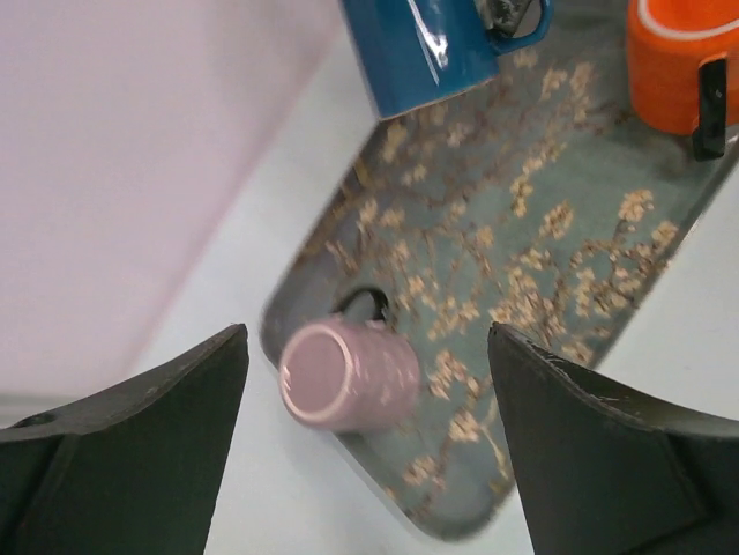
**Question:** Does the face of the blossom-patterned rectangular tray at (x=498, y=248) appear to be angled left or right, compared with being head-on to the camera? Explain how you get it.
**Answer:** Normal (right, down, forward): (-0.55, -0.26, -0.79)
Result: Left

